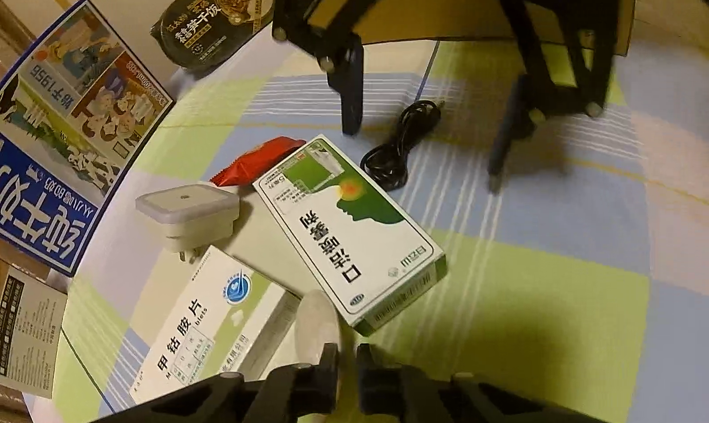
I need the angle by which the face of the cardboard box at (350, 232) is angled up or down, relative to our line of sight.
29° up
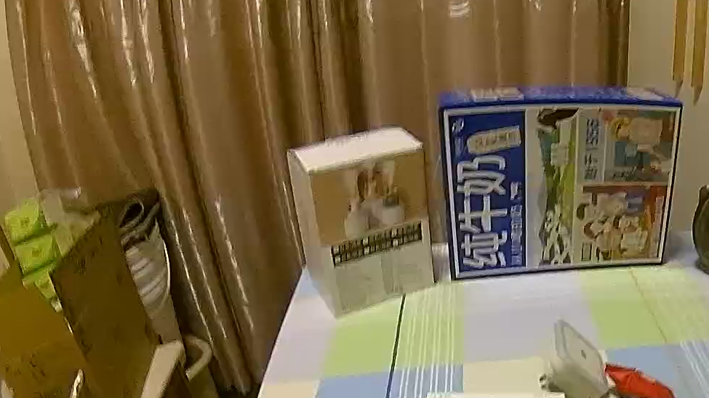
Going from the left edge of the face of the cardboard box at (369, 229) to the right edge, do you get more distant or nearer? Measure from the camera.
more distant
